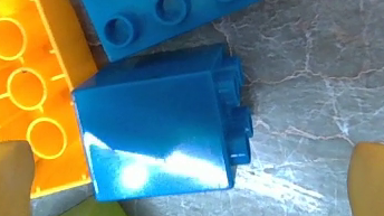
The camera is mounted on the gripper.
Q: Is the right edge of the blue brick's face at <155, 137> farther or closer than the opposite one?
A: Closer
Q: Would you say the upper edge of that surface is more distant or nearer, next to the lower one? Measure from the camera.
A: Nearer
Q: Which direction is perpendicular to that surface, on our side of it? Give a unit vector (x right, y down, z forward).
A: [-0.17, 0.33, -0.93]
